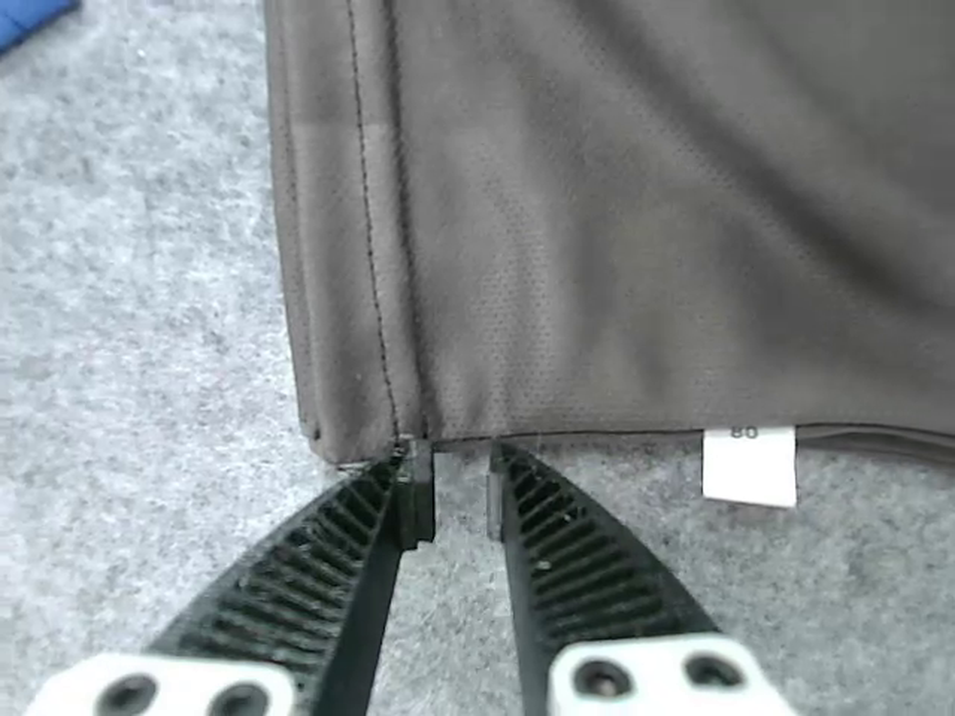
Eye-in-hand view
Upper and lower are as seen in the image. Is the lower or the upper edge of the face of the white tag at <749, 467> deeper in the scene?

the lower edge

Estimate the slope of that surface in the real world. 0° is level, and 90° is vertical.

3 deg

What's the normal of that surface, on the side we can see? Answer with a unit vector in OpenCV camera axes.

(-0.09, 0.15, -0.99)

